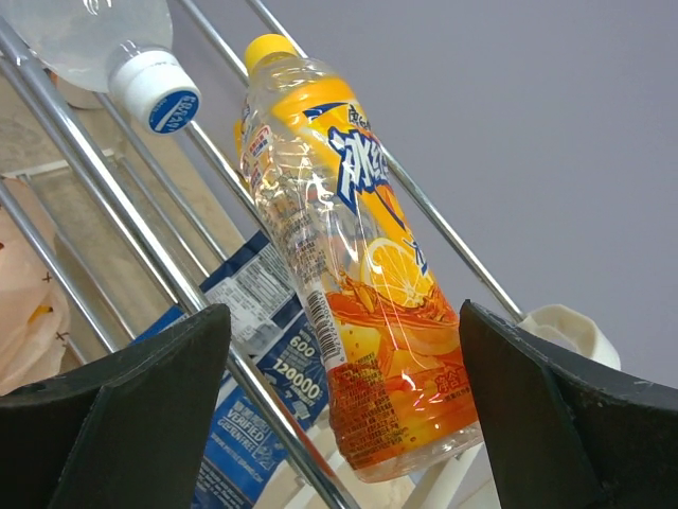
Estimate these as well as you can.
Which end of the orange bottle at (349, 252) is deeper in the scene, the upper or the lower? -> upper
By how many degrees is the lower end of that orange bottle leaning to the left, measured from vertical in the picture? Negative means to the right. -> -20
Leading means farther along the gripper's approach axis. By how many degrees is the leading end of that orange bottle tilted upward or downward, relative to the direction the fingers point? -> up by 18°
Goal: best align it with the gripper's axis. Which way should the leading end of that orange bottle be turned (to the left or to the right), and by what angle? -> turn it right by 19°
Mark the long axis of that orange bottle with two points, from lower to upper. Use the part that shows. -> (426, 469) and (271, 33)
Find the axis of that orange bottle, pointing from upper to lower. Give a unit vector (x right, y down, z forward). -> x=0.30, y=0.88, z=-0.38
